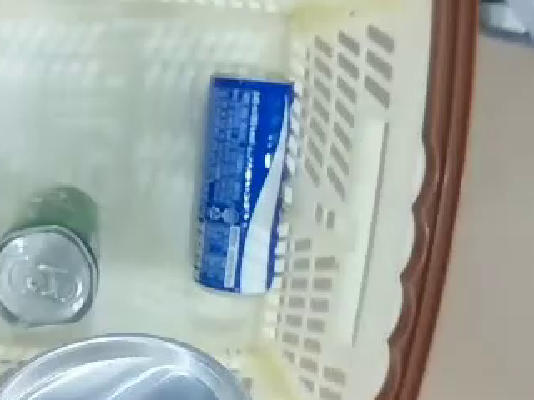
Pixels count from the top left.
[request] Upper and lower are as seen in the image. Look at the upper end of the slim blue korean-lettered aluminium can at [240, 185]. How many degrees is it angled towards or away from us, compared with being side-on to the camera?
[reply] Towards us by 7 degrees.
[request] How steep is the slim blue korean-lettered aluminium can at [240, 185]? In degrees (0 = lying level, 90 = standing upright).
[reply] 0 degrees.
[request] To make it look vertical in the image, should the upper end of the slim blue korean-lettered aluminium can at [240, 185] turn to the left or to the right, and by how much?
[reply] Turn it to the left by 5 degrees.
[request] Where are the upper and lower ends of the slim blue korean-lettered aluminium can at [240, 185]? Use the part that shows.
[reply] [248, 79] and [228, 291]
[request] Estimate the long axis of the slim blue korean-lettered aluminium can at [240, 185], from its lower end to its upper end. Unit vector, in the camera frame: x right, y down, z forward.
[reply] (0.11, -0.98, -0.14)
